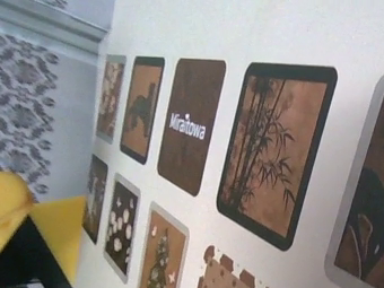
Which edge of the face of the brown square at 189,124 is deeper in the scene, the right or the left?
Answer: the left edge
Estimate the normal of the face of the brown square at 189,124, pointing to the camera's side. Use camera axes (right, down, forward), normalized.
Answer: (-0.91, -0.20, -0.37)
